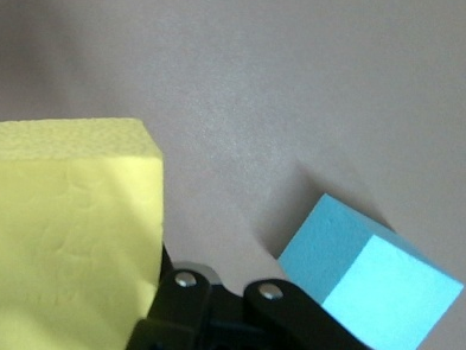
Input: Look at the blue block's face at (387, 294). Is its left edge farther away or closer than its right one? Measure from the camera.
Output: closer
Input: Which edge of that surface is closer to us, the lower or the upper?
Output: upper
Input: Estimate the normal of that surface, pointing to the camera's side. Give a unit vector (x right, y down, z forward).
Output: [0.25, 0.34, -0.91]
